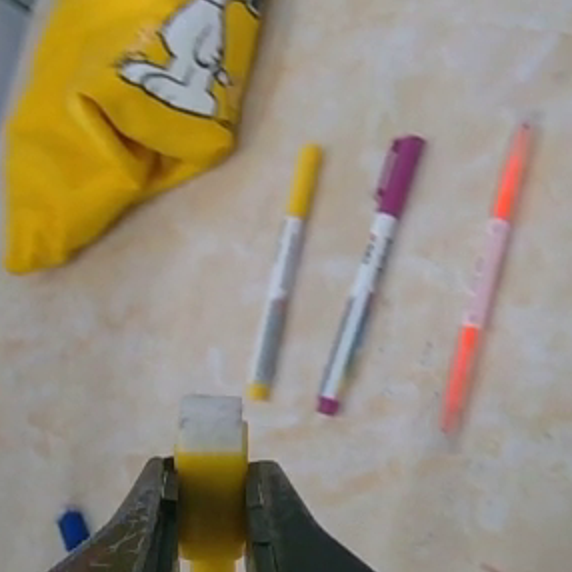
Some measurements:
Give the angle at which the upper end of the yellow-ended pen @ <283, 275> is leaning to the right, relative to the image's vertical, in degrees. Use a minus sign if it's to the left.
12
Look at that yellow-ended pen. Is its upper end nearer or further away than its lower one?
Further away.
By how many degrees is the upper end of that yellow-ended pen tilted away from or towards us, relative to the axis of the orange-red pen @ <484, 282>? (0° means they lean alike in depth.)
Away by 4°.
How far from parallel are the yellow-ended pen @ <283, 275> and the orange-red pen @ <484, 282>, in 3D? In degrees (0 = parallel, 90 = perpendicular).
6°.
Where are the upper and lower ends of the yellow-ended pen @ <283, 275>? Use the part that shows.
<312, 145> and <256, 399>
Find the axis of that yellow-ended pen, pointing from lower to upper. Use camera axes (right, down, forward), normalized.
[0.20, -0.93, 0.29]
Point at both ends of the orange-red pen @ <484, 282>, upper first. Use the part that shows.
<527, 122> and <445, 431>
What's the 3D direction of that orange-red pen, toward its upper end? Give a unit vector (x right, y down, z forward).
[0.27, -0.94, 0.22]
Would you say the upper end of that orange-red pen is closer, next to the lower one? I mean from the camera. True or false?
False.
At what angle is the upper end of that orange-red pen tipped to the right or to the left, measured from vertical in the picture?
Right by 15°.
